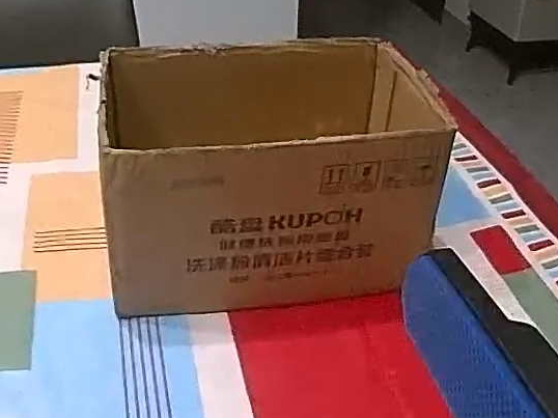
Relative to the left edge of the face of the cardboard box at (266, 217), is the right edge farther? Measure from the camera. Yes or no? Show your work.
Normal (right, down, forward): [0.20, 0.64, -0.75]
Result: Yes
